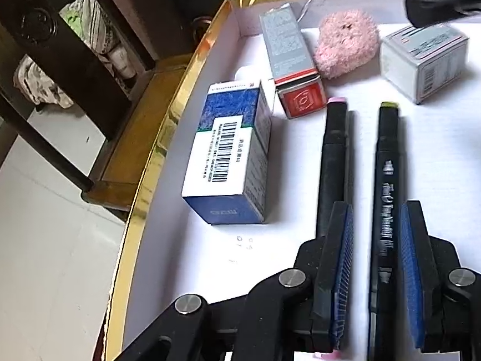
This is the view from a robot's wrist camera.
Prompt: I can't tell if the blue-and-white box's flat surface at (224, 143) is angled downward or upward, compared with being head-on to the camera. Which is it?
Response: upward

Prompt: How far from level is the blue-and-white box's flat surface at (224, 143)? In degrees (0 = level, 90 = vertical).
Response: 3°

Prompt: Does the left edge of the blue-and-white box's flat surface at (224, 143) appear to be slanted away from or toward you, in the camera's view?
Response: away from me

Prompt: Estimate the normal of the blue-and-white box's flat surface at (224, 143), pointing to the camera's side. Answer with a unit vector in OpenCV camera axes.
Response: [-0.32, -0.48, -0.81]

